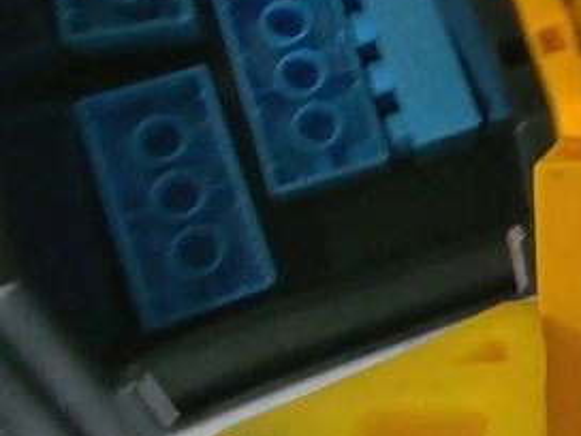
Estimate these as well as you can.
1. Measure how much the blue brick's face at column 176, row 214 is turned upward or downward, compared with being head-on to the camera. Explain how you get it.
Normal (right, down, forward): [-0.13, -0.10, -0.99]
Result: 7° upward.
